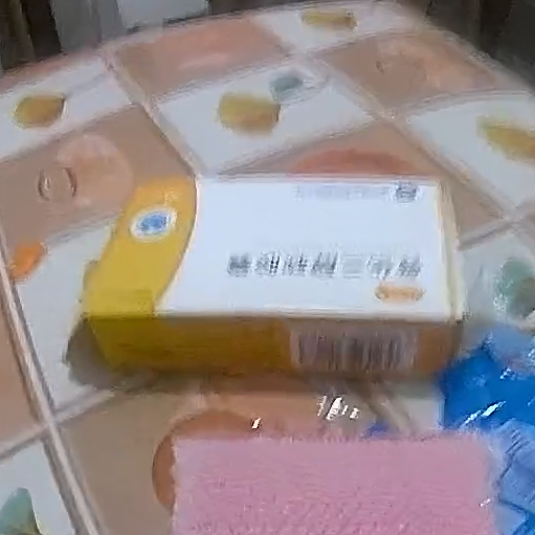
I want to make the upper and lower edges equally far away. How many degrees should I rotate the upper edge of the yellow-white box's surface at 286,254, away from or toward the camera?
Turn it toward the camera by 47 degrees
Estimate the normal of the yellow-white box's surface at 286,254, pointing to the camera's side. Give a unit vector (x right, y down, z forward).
x=-0.09, y=-0.72, z=-0.69
